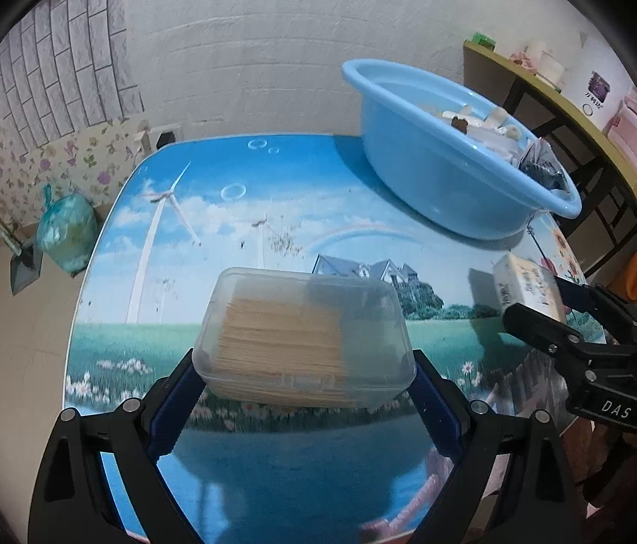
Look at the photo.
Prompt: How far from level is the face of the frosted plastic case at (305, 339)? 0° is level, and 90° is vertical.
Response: 10 deg.

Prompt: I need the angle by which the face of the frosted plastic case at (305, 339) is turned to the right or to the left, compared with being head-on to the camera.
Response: 10 deg to the right.

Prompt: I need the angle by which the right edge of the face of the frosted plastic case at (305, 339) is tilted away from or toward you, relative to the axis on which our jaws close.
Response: 8 deg away from me.

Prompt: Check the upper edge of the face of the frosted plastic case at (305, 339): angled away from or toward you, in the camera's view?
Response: Away from me.

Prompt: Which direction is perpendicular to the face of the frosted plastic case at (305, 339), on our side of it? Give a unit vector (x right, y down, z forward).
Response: x=0.19, y=-0.64, z=-0.74

